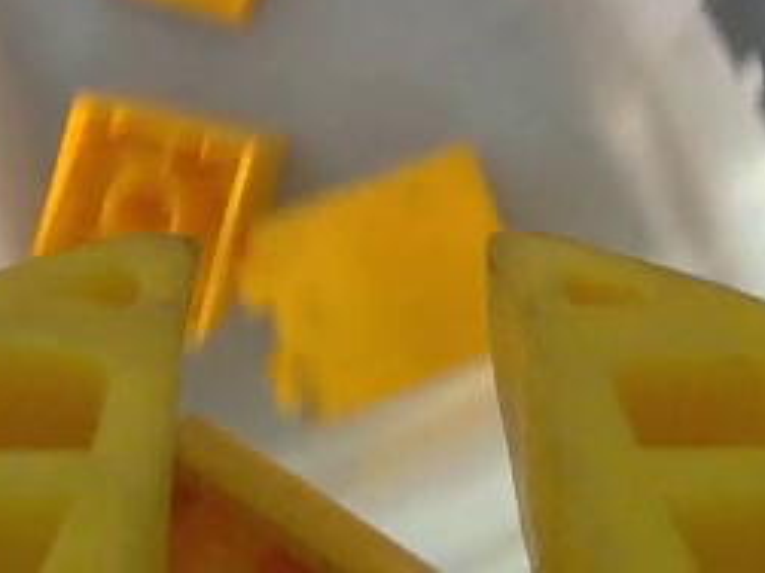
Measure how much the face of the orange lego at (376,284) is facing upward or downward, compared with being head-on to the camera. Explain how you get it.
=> Normal (right, down, forward): x=-0.12, y=0.04, z=-0.99
Result: 2° down
